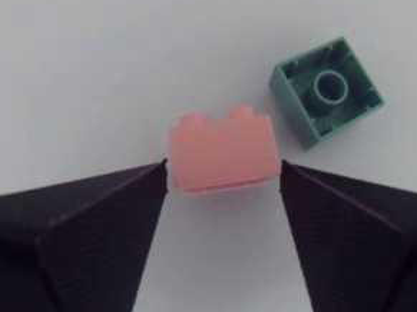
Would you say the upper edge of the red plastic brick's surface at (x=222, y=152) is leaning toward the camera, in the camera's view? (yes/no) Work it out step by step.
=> Normal (right, down, forward): x=-0.04, y=-0.13, z=-0.99
Result: No
